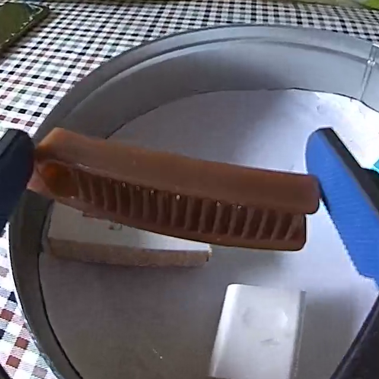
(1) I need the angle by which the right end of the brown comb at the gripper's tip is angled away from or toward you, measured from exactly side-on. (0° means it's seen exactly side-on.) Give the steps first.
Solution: Ends: right (317, 219); left (33, 155)
Axis, left to right (right, down, forward): (0.97, 0.22, -0.06)
Result: 7 degrees toward.
